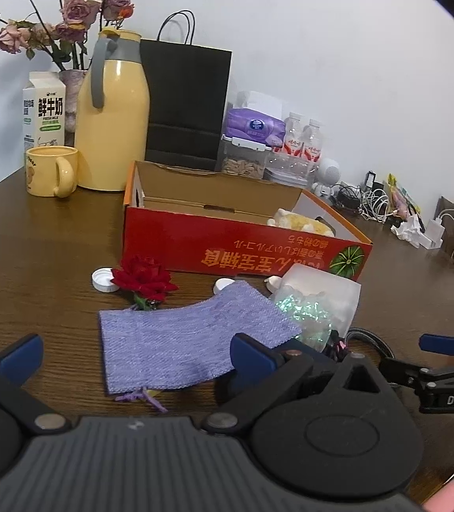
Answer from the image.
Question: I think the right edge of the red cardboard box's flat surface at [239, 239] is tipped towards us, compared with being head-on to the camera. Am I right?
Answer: no

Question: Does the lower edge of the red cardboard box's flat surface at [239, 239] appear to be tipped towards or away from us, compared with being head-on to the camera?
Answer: away from us

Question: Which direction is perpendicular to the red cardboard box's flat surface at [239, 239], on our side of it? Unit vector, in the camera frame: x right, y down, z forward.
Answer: [0.22, 0.54, -0.81]

